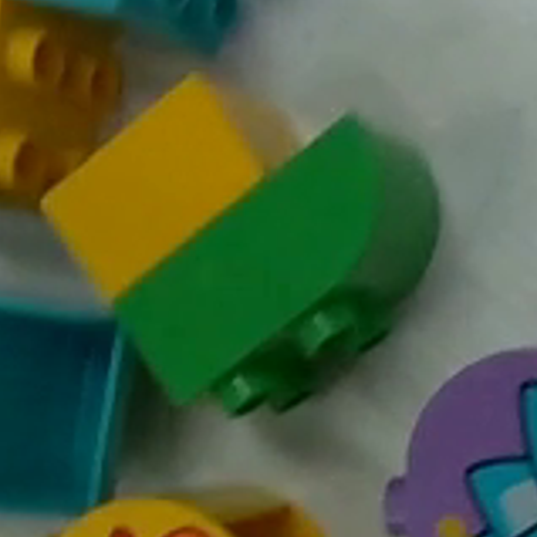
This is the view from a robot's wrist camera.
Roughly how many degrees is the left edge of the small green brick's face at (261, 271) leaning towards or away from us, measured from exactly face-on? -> away from us by 23 degrees
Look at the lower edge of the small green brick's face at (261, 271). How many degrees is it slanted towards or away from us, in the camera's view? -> towards us by 4 degrees
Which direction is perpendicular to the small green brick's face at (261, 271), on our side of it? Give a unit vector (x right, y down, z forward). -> (-0.38, -0.07, -0.92)
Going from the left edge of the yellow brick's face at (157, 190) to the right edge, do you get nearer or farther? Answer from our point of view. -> nearer
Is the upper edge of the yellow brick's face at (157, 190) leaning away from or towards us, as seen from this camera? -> away from us
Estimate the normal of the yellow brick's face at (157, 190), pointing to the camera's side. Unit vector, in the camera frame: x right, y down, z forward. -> (-0.38, -0.09, -0.92)
